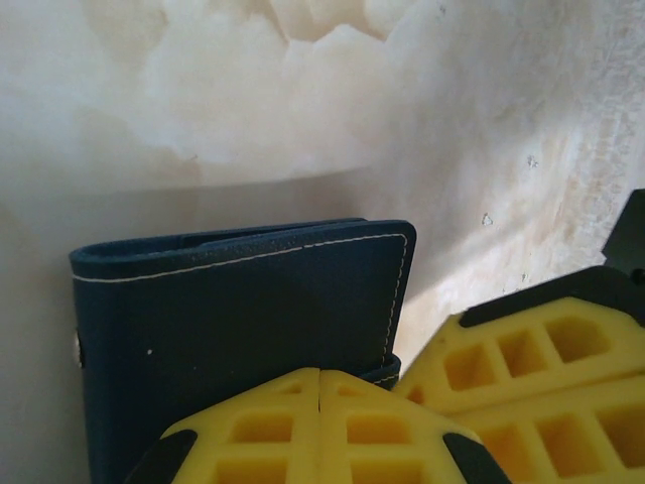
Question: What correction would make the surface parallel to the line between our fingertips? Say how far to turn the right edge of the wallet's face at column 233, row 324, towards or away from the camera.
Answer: Turn it 37 degrees towards the camera

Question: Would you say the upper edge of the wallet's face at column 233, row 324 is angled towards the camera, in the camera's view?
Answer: Yes

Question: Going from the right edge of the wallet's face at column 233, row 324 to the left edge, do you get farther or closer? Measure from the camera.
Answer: Closer

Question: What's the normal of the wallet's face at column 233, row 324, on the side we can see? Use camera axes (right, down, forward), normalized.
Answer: x=0.60, y=0.28, z=-0.75

